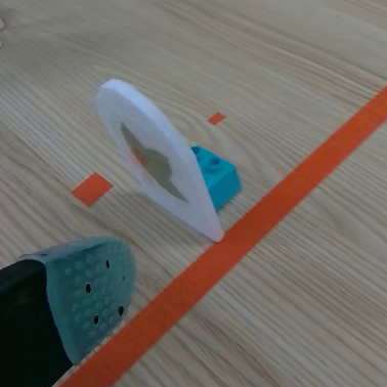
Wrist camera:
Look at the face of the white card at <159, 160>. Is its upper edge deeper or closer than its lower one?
Closer.
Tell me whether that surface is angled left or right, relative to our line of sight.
Left.
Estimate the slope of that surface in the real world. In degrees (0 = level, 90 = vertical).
85 degrees.
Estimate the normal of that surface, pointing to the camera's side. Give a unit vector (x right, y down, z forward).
(-0.68, 0.65, -0.34)
